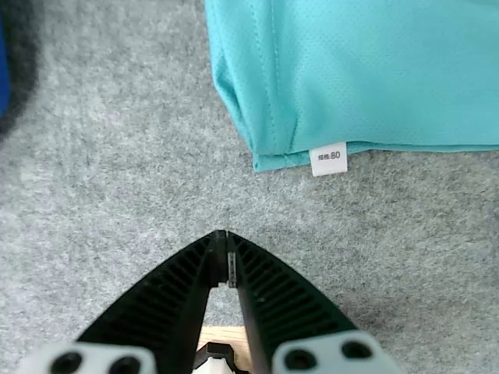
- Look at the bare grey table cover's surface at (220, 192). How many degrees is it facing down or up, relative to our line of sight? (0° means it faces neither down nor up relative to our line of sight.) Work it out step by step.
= Normal (right, down, forward): (0.03, 0.49, -0.87)
Result: down by 30 degrees
